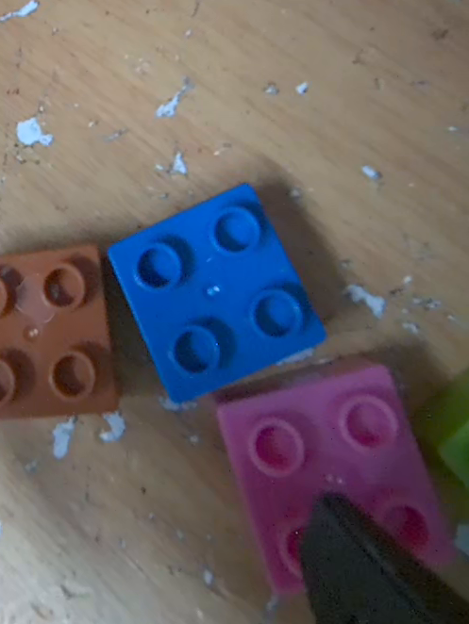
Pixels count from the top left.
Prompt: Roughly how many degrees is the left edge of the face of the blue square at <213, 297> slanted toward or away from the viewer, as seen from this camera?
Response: toward the viewer by 7 degrees

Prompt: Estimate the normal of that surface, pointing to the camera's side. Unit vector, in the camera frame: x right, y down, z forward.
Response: x=0.14, y=-0.02, z=-0.99

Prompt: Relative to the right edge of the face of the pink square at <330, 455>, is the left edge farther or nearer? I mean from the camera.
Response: nearer

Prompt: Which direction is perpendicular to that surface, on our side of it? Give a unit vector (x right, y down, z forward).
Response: x=0.16, y=0.03, z=-0.99

